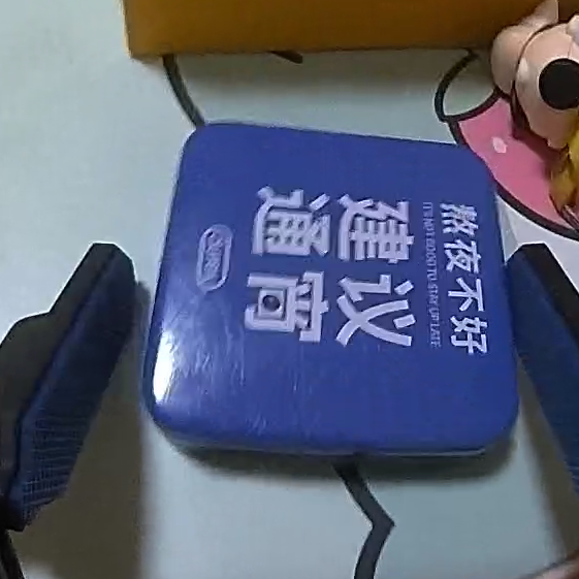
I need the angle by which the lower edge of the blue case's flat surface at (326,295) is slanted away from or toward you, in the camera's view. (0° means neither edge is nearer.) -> 22° toward
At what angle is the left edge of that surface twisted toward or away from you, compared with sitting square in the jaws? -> 6° toward
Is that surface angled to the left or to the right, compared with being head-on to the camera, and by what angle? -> 8° right
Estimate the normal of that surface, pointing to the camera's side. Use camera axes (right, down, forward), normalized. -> (0.07, -0.39, -0.92)
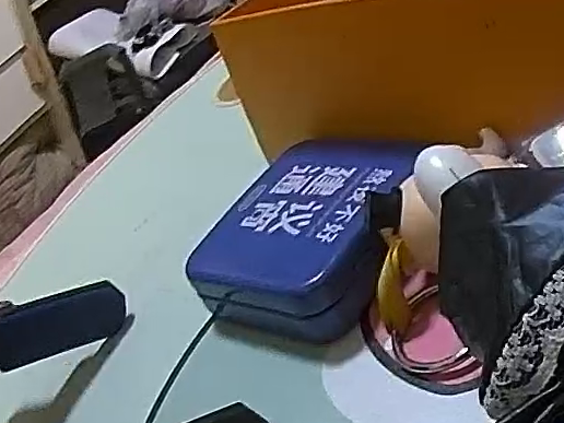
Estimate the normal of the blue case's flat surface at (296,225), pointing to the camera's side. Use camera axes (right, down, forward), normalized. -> (-0.46, -0.75, -0.48)
